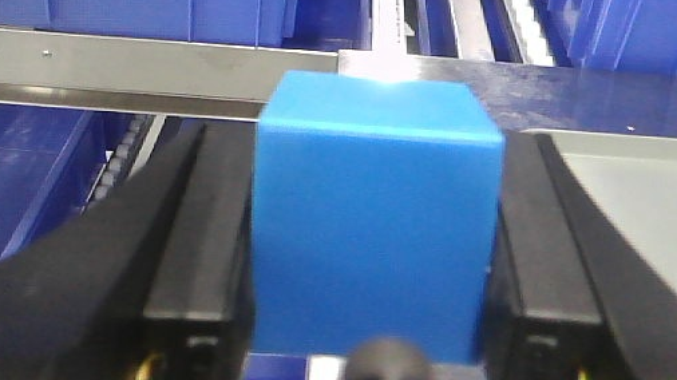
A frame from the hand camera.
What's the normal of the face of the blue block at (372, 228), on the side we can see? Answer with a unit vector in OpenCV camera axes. x=-0.02, y=0.64, z=-0.77
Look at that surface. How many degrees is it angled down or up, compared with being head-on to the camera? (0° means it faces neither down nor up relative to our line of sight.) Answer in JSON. {"direction": "down", "degrees": 43}
